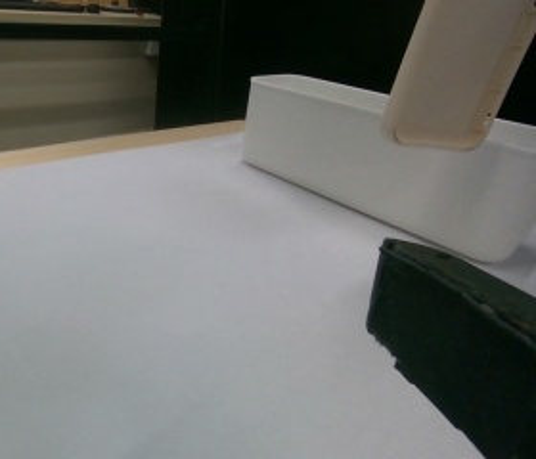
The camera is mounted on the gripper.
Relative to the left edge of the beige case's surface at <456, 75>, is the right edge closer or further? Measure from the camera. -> further
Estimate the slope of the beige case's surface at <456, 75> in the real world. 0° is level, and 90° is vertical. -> 80°
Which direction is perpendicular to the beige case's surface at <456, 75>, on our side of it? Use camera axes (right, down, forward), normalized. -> x=0.37, y=0.37, z=-0.85
